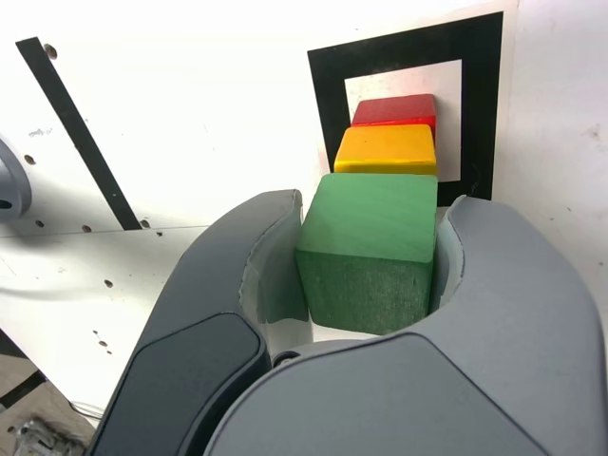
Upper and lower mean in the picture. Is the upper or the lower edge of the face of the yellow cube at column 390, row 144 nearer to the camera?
The lower edge
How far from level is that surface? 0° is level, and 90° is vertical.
87 degrees
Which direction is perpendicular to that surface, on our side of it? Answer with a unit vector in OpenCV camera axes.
x=-0.15, y=-0.79, z=-0.59
